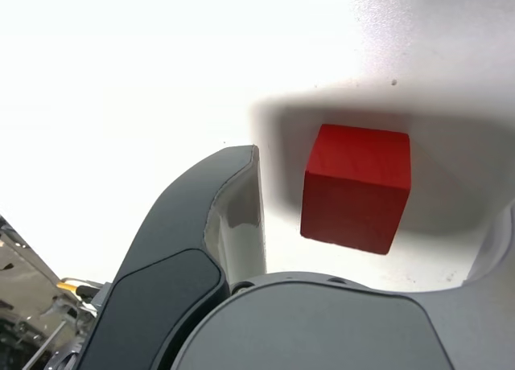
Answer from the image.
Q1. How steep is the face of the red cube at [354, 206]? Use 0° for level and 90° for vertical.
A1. 8°

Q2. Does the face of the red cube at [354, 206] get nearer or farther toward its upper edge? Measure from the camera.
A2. Nearer

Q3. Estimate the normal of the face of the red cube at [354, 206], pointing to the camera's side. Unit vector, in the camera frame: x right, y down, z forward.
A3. (-0.35, 0.52, -0.78)

